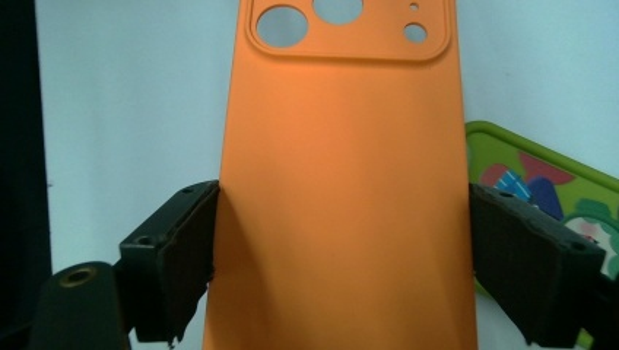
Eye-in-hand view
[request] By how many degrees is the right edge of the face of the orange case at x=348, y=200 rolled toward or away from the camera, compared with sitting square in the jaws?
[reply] 2° toward the camera.
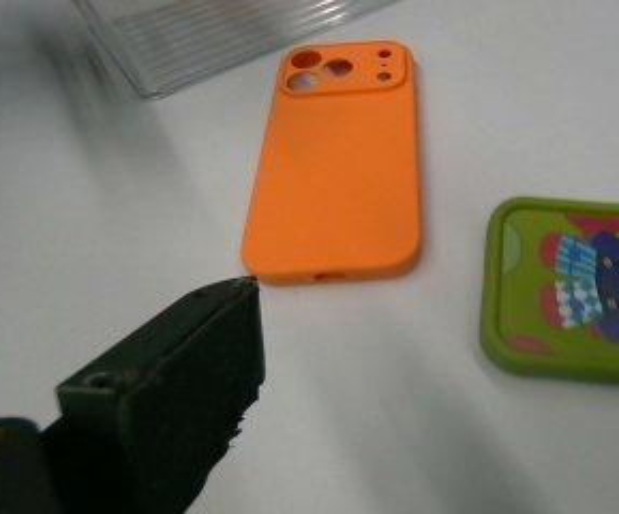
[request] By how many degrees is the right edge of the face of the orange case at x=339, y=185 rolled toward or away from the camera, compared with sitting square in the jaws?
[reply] 3° toward the camera.
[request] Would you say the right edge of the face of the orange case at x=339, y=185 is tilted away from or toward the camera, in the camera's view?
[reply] Toward the camera.
